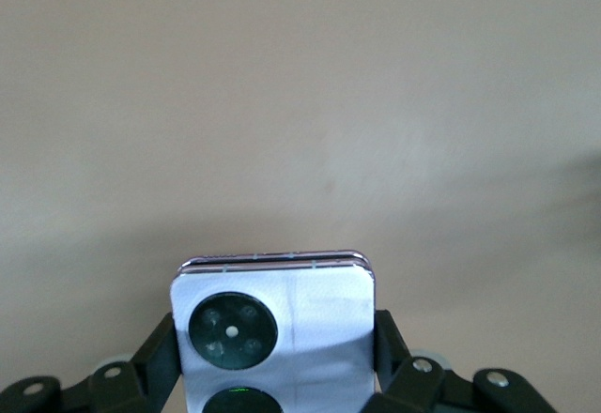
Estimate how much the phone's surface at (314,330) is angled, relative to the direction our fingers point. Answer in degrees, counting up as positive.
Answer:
-3
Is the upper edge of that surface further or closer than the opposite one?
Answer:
closer
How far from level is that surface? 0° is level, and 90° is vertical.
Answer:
12 degrees
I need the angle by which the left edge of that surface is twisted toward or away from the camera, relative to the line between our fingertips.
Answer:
0 degrees
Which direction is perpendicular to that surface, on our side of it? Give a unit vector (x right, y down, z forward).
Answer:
x=0.01, y=0.22, z=-0.98
